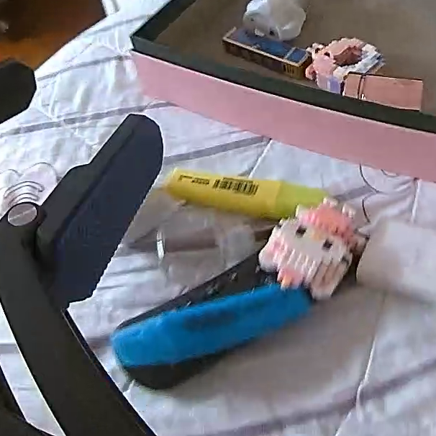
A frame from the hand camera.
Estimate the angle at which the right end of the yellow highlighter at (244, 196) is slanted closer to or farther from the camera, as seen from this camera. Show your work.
Ends: right (327, 204); left (161, 183)
Axis, left to right (right, down, forward): [0.93, 0.13, -0.35]
Result: 18 degrees closer.

